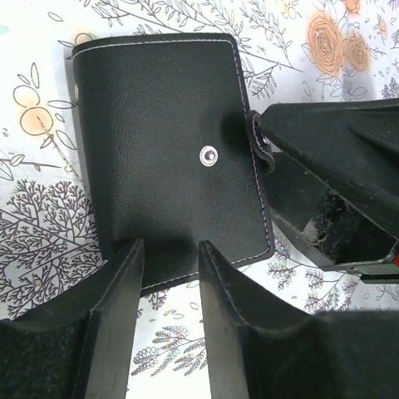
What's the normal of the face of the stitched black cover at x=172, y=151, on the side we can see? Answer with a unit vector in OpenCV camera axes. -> x=0.45, y=-0.02, z=-0.89
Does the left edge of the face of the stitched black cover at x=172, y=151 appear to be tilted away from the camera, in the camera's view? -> no
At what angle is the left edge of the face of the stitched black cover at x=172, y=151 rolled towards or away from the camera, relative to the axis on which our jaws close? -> 23 deg towards
